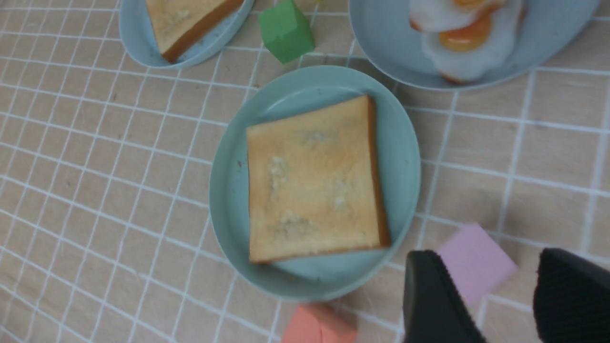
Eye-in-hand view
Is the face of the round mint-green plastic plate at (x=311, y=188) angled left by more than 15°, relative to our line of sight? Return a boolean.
true
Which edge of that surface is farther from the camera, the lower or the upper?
upper
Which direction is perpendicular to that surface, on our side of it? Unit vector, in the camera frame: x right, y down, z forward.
[-0.46, -0.26, -0.85]
